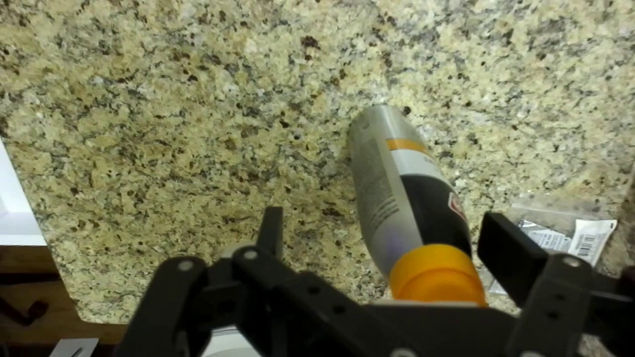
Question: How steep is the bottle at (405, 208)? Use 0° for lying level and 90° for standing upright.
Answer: 82°

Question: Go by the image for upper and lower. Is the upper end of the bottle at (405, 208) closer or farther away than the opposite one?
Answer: farther away

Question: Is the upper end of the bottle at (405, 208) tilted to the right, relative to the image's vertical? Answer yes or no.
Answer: no

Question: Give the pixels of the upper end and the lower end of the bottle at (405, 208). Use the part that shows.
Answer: (367, 108) and (447, 317)

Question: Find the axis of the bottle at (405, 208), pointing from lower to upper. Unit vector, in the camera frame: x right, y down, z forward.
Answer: (-0.03, -0.55, 0.84)

